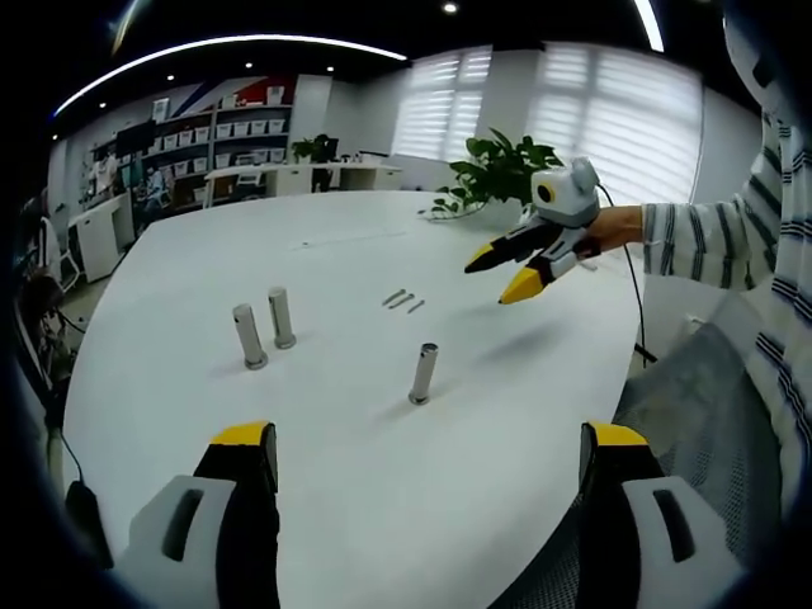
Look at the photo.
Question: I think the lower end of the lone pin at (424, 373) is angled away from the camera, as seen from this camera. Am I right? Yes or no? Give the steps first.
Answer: Ends: lower (416, 404); upper (431, 343)
Axis, upper to lower (right, down, forward): x=-0.13, y=0.85, z=0.52
Result: Yes

